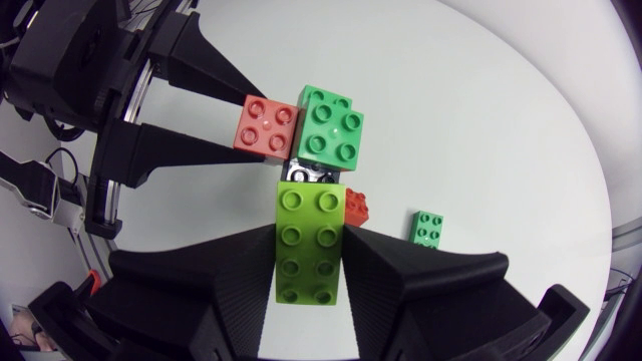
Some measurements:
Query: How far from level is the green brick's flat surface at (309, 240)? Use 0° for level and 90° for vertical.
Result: 17°.
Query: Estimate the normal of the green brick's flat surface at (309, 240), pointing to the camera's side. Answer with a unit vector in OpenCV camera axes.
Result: [0.03, -0.01, -1.00]
